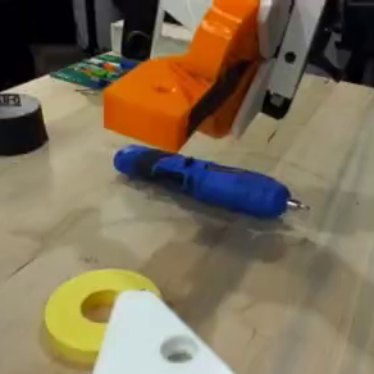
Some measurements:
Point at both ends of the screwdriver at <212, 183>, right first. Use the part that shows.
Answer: <307, 210> and <114, 155>
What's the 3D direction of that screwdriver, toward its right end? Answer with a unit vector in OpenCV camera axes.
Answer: x=0.88, y=0.25, z=-0.41
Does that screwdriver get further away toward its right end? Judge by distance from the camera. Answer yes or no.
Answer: no
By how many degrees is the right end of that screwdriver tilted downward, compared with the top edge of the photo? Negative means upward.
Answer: 16
